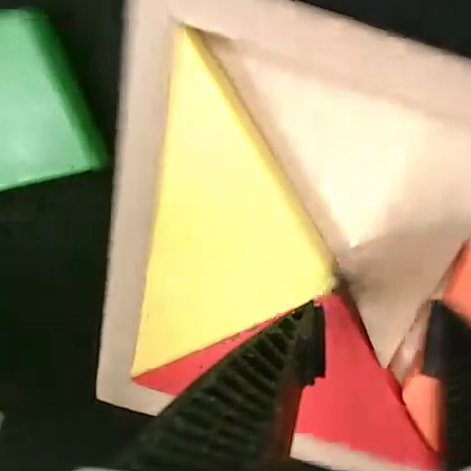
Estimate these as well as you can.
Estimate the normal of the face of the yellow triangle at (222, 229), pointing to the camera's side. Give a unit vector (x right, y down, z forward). [-0.26, 0.39, -0.88]
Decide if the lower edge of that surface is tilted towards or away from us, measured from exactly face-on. away
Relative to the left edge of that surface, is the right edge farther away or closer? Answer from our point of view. closer
